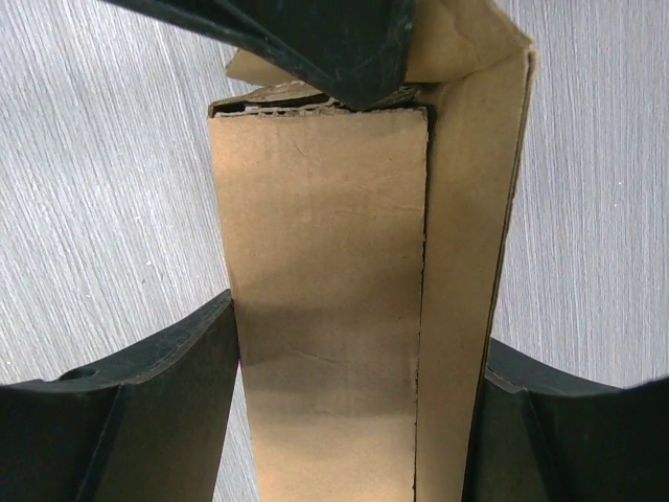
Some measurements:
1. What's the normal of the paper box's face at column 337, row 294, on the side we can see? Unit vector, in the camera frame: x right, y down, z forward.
x=-0.09, y=0.35, z=-0.93
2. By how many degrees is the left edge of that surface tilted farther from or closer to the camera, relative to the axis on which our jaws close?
Farther by 5 degrees.
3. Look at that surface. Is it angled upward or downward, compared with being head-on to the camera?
Down.
